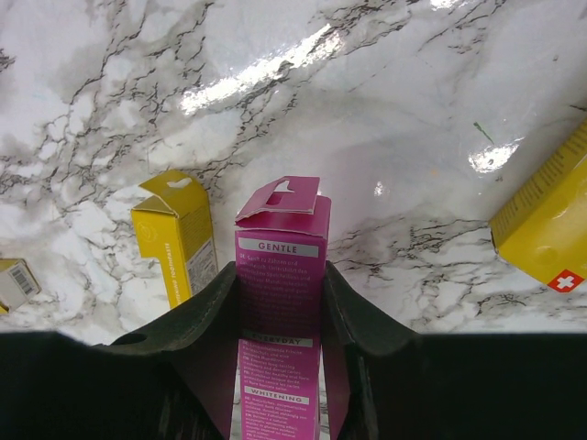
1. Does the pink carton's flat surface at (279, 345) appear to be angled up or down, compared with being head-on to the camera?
down
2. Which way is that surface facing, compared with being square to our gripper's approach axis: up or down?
up
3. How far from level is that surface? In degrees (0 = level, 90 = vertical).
8 degrees
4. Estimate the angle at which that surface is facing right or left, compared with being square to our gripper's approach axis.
left by 12 degrees
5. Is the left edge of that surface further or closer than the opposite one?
further
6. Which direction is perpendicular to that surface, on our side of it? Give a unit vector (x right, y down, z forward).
x=-0.19, y=0.37, z=-0.91
